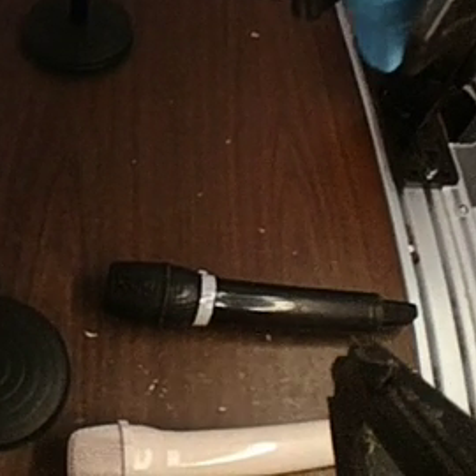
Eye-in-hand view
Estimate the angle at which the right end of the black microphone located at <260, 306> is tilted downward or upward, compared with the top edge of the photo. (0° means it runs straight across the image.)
6 degrees down.
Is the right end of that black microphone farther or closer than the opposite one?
Farther.
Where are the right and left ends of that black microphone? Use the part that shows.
<416, 316> and <105, 286>
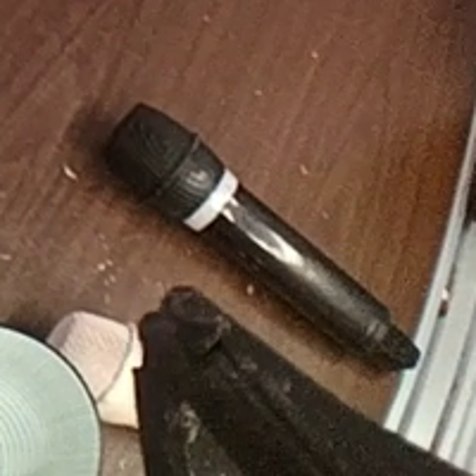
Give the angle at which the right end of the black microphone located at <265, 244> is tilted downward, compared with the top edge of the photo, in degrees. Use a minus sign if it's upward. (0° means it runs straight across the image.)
39
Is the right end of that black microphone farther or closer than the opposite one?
Farther.
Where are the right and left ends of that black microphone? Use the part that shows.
<413, 365> and <118, 125>
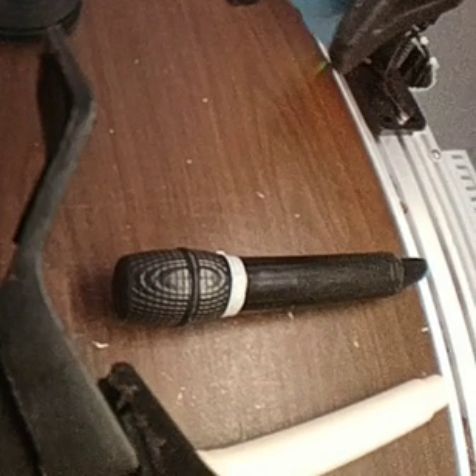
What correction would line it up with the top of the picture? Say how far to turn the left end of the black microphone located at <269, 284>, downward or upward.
Turn it 3 degrees up.
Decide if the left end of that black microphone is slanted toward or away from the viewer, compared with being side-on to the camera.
Toward.
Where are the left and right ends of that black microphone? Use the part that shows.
<113, 287> and <426, 270>
